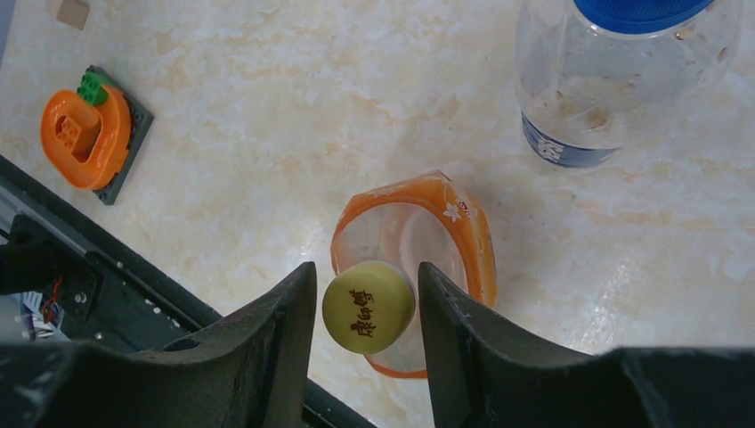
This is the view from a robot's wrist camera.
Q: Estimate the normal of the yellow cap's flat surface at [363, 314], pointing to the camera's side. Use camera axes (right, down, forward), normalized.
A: [-0.16, -0.06, -0.98]
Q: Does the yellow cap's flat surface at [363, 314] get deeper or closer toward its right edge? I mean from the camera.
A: Closer
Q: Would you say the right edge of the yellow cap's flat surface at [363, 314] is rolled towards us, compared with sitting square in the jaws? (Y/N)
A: Y
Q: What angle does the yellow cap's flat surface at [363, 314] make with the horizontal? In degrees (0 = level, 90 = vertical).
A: 13 degrees
